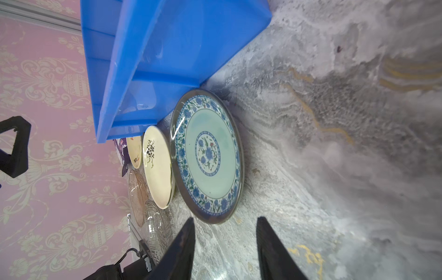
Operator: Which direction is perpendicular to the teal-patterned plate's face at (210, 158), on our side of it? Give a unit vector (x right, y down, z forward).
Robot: (-0.76, 0.08, -0.65)
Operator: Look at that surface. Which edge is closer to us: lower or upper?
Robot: the upper edge
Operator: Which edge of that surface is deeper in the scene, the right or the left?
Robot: the left edge
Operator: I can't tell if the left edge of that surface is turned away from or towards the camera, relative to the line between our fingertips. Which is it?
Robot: away from the camera
